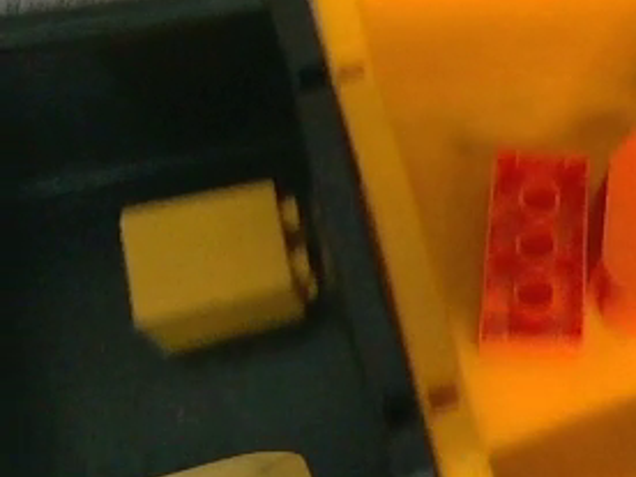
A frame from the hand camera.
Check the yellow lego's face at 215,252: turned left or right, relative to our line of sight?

Left.

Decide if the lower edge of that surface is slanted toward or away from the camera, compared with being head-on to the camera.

Toward the camera.

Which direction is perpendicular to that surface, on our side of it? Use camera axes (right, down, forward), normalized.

x=-0.12, y=-0.31, z=-0.94

